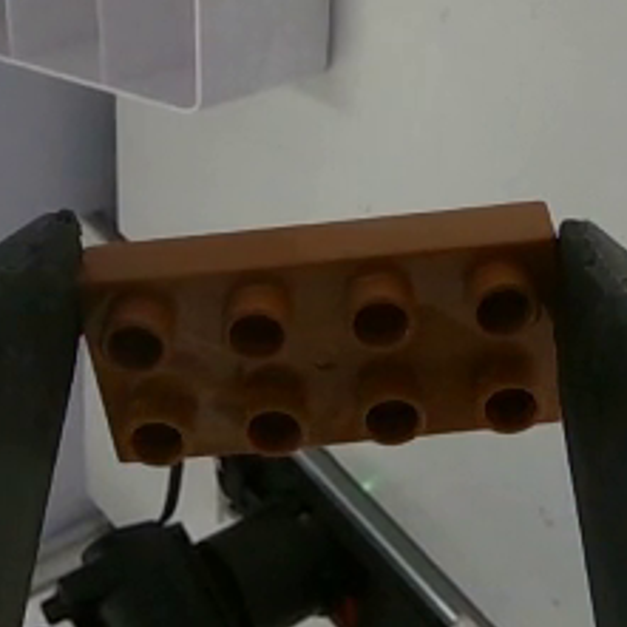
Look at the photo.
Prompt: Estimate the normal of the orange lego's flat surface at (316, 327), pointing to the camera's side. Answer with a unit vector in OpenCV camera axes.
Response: (-0.01, 0.52, -0.85)

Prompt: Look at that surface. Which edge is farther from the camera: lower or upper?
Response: the lower edge

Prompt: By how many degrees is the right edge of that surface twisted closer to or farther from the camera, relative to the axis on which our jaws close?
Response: 2 degrees farther from the camera

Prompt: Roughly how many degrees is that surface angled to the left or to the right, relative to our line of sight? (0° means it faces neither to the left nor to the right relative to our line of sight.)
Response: 0 degrees

